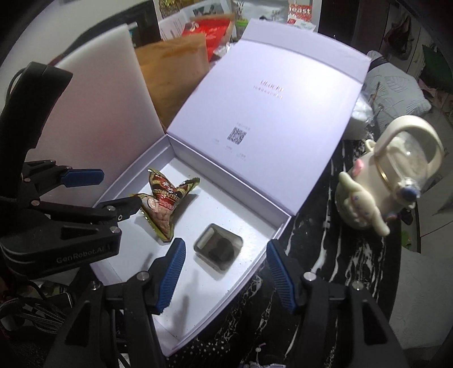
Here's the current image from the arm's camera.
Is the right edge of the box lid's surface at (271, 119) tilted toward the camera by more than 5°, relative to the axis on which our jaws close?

yes

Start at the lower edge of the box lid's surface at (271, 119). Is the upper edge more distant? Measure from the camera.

yes

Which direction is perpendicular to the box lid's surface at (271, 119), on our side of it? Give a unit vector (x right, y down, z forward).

x=-0.36, y=-0.13, z=-0.93

